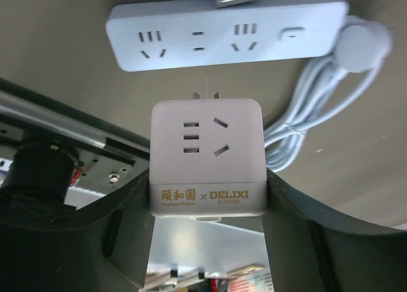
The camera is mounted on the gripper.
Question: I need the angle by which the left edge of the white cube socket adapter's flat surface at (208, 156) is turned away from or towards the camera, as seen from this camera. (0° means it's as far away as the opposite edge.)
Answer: away by 1°

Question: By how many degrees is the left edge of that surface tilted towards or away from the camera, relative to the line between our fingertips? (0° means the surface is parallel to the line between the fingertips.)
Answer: 0°

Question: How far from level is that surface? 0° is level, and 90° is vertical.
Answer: 65°

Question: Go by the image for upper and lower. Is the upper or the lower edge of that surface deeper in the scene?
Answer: upper

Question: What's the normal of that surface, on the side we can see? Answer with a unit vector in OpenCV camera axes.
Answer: [-0.04, -0.22, -0.98]

